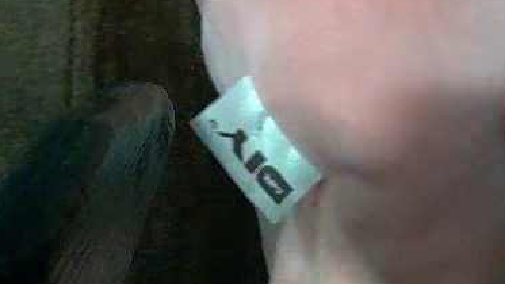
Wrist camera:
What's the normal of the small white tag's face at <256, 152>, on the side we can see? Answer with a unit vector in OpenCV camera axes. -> [-0.38, 0.24, -0.89]
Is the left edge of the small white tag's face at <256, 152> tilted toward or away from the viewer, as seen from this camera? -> away from the viewer
